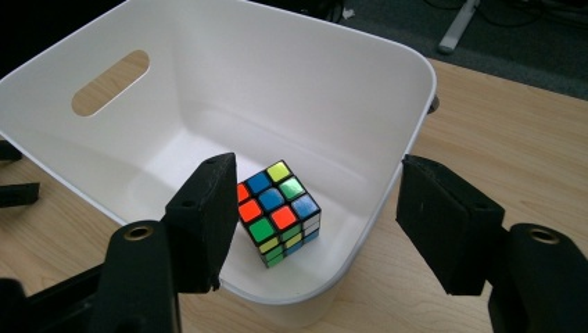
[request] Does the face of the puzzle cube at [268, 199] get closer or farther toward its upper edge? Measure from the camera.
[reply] farther
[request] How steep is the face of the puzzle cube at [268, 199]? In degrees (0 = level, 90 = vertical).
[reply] 3 degrees
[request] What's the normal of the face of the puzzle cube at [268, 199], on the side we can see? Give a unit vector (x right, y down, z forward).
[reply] x=-0.04, y=-0.51, z=-0.86
